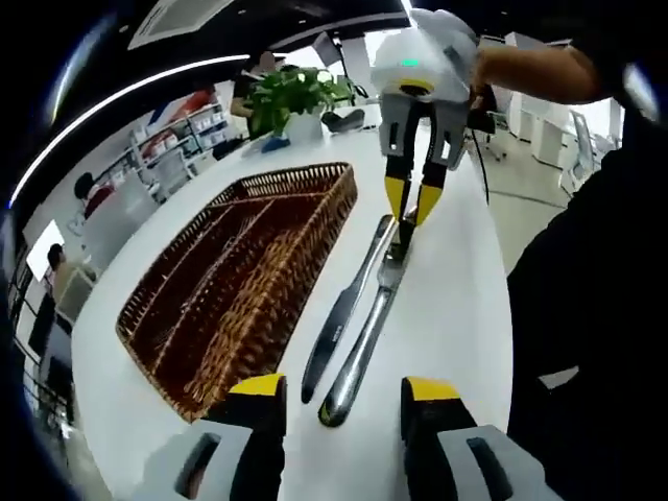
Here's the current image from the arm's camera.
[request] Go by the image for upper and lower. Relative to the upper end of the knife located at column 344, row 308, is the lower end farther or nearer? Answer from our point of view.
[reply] nearer
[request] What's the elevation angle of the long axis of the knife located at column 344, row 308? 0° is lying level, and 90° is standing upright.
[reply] 0°
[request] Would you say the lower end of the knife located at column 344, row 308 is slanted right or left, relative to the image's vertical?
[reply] left
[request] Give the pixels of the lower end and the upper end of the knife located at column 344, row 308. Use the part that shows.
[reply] column 297, row 399 and column 390, row 215
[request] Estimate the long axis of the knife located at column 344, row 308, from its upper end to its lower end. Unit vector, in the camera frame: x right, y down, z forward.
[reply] (-0.43, 0.67, -0.60)
